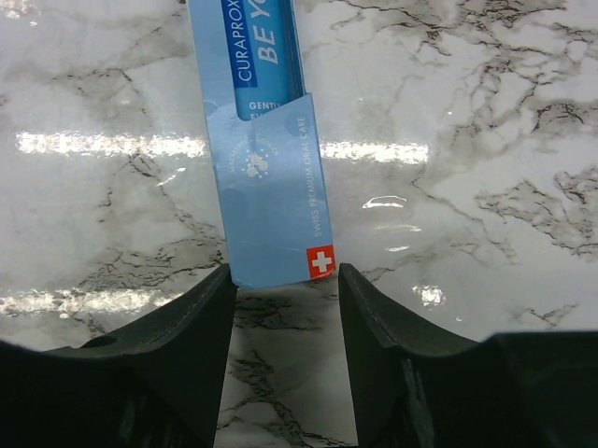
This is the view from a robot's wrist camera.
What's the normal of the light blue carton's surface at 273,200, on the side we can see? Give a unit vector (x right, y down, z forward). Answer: (0.12, 0.07, -0.99)
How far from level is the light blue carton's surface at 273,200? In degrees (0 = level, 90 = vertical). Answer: 2°.
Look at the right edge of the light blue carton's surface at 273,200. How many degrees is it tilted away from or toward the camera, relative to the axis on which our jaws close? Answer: 7° away from the camera.
